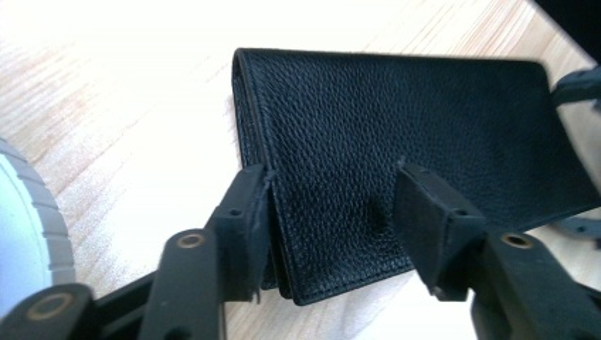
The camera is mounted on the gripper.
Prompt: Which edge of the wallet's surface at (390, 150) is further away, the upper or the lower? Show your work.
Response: Normal (right, down, forward): (0.31, -0.27, -0.91)
Result: the upper edge

